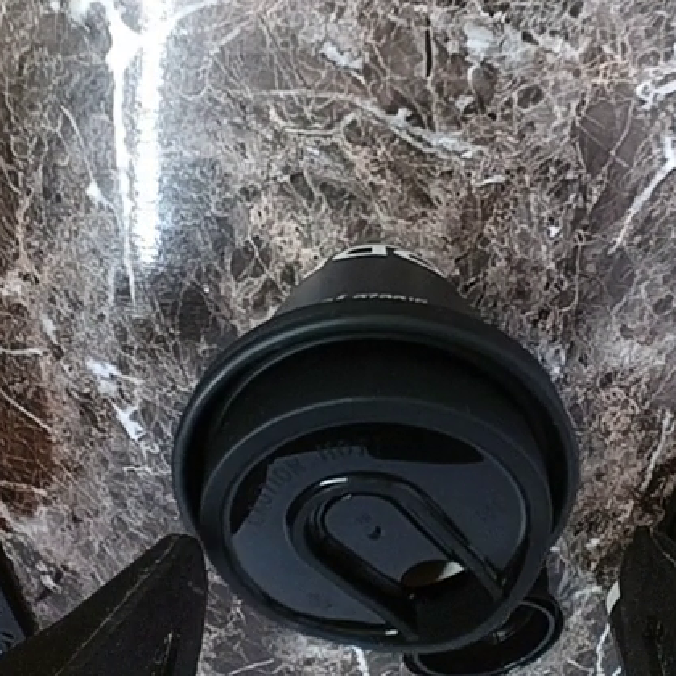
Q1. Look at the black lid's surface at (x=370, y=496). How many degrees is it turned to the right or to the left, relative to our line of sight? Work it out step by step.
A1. Normal (right, down, forward): (-0.07, 0.47, -0.88)
Result: to the left by 1 degree

